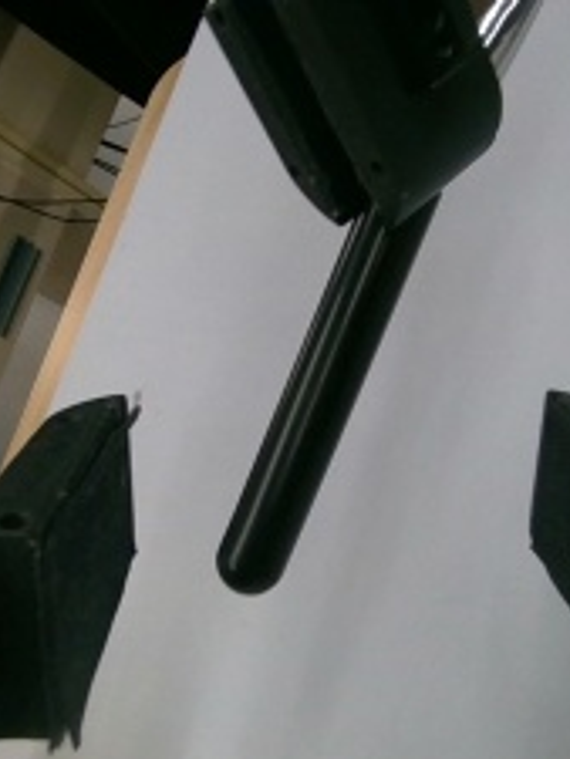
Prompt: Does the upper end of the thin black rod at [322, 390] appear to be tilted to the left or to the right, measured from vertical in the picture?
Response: Right.

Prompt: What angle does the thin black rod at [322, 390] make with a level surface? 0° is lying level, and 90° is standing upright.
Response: 8 degrees.

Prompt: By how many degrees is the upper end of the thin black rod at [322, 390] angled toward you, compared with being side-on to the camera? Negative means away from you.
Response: 1

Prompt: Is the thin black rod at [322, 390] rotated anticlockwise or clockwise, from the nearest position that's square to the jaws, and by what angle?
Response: 23 degrees clockwise.

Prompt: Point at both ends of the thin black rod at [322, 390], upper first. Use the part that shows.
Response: [406, 185] and [239, 590]

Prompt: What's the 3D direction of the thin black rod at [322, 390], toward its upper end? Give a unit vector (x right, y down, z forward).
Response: x=0.38, y=-0.93, z=-0.02

